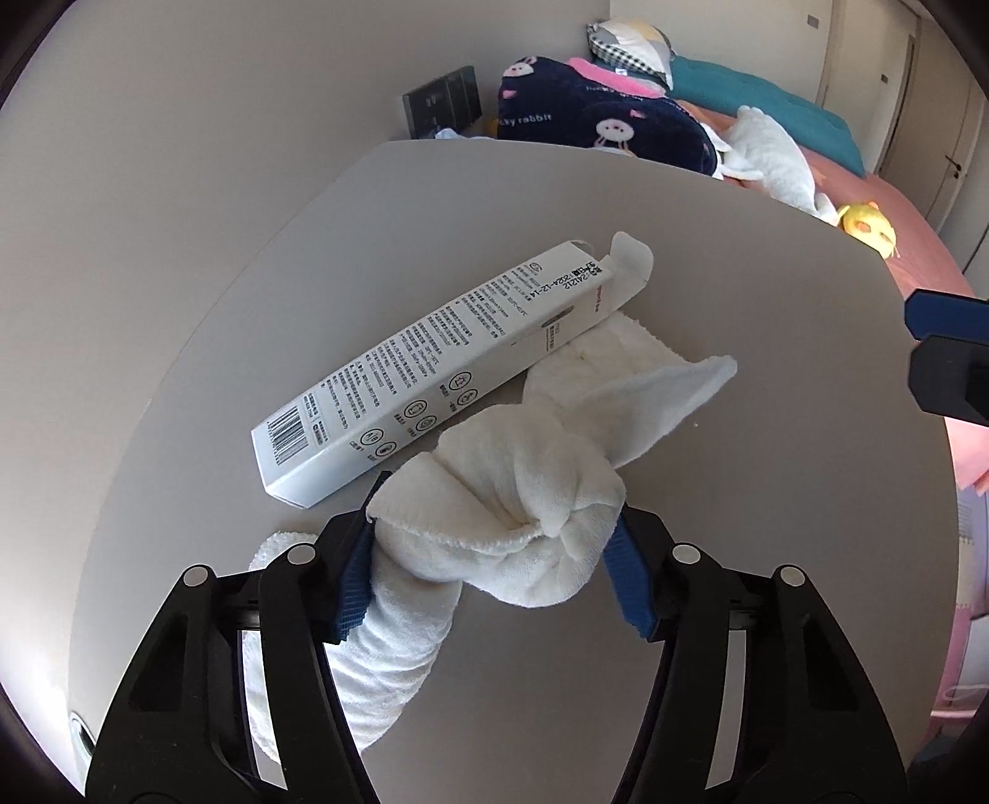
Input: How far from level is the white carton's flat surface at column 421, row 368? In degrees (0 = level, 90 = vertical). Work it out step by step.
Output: Normal (right, down, forward): [-0.12, -0.41, -0.91]
Up: [-0.07, -0.50, -0.86]
Result: 6 degrees
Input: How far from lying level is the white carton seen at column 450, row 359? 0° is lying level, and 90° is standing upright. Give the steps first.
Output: Ends: left column 261, row 483; right column 647, row 246
Axis, right to left (right, down, forward): [-0.84, 0.53, -0.12]
Up: [-0.07, -0.50, -0.86]
Result: 6 degrees
